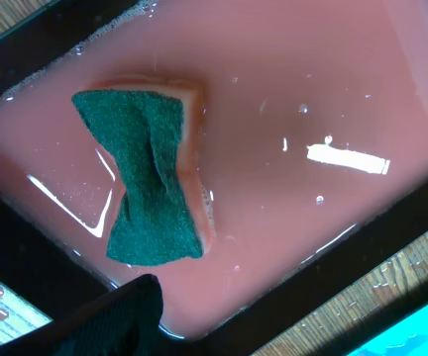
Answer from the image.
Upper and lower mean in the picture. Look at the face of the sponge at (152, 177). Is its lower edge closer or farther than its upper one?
Farther.
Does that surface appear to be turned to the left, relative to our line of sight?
Yep.
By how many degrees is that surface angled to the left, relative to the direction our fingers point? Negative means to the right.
-2
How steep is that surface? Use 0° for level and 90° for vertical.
12 degrees.
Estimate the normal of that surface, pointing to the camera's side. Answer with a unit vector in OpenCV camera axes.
(-0.26, 0.32, -0.91)
